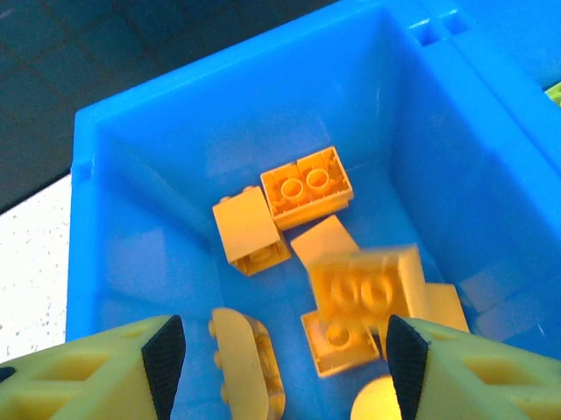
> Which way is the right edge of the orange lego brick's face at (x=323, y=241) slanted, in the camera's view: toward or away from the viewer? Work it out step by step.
Normal (right, down, forward): (-0.29, -0.41, -0.87)
Result: Toward
